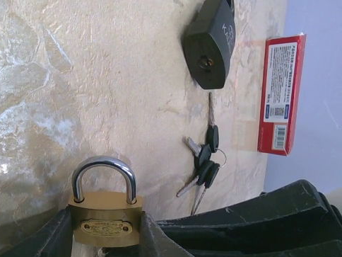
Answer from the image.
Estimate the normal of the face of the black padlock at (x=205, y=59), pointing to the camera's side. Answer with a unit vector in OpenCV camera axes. (-0.31, 0.78, -0.55)
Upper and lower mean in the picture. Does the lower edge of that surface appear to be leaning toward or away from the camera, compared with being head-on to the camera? Away.
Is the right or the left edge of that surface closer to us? Right.
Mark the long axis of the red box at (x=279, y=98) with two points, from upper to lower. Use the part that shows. (x=283, y=36) and (x=276, y=155)
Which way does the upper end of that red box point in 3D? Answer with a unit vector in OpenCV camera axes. (-0.11, -0.95, -0.30)
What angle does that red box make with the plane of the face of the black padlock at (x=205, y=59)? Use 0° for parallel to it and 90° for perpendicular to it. 32°.
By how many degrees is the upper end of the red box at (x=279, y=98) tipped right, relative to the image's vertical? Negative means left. 4
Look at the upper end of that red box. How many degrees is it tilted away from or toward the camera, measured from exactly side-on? Toward by 14°.
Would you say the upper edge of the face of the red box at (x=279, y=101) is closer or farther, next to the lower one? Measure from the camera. Closer.
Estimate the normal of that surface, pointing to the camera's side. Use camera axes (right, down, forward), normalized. (-0.39, 0.32, -0.86)
